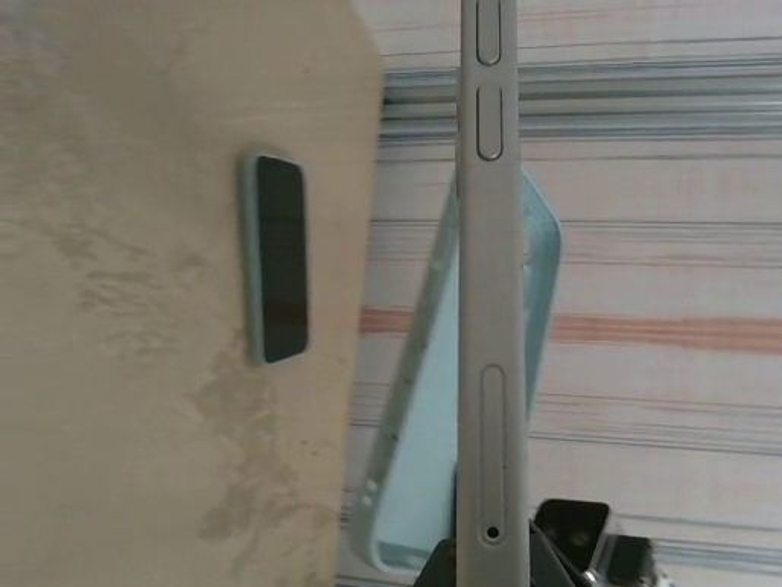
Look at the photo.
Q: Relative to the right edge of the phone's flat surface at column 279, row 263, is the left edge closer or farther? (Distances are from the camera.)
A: Closer
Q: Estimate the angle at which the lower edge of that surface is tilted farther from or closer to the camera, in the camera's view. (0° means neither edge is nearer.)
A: 1 degree farther
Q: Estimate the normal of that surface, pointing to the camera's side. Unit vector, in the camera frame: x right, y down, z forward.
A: (0.93, 0.03, -0.36)
